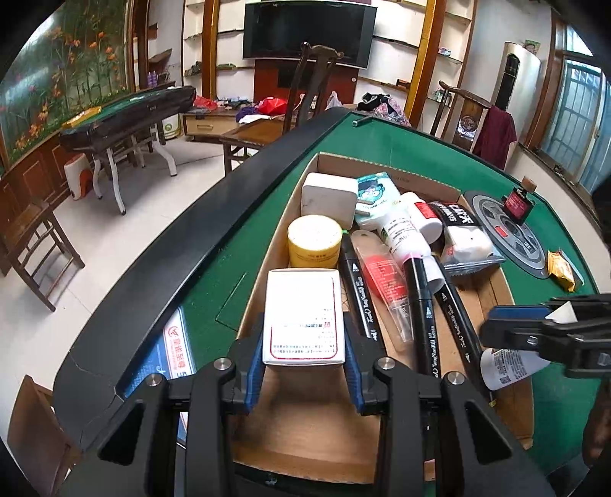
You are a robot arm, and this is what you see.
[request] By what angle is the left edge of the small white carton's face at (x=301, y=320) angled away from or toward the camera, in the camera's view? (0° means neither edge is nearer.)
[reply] 0 deg.
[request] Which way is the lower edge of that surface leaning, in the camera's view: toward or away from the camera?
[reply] Toward.
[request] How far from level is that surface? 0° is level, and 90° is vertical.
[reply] 10 deg.
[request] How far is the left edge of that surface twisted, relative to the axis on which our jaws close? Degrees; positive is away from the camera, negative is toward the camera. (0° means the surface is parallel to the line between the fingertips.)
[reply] 0
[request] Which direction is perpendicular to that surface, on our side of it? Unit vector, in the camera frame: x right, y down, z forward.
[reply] [0.02, -0.59, -0.81]
